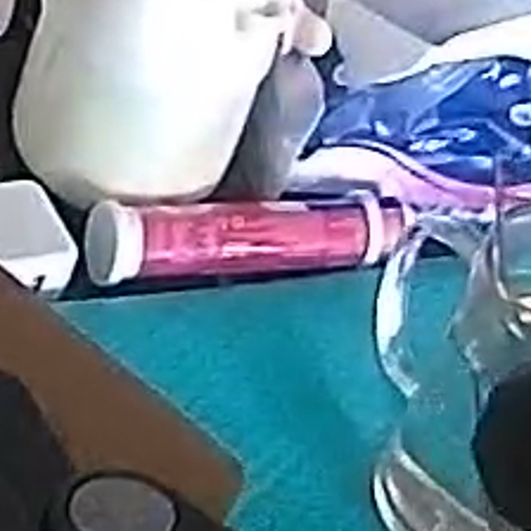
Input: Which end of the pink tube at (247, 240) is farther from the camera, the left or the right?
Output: Right
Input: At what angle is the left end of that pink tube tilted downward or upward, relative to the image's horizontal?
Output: Down by 3 degrees
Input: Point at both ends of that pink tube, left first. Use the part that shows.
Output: (84, 246) and (408, 230)
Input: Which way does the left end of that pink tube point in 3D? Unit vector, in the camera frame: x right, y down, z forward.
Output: (-0.86, 0.02, -0.51)
